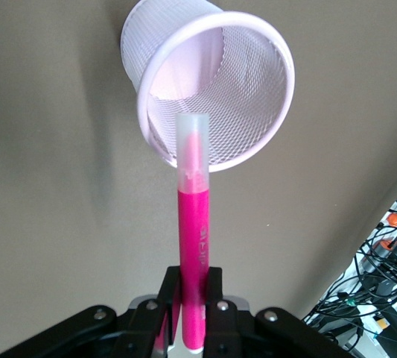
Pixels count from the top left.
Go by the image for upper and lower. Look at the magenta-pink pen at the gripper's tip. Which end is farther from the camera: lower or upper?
lower
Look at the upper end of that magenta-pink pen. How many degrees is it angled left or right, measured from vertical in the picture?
0 deg
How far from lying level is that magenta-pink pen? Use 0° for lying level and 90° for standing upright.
25 deg
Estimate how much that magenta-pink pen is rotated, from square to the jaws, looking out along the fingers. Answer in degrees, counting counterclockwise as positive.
-2
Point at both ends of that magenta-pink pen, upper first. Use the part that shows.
(x=194, y=113) and (x=192, y=353)
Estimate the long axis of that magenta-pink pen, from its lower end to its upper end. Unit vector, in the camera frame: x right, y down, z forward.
(0.01, -0.97, -0.25)
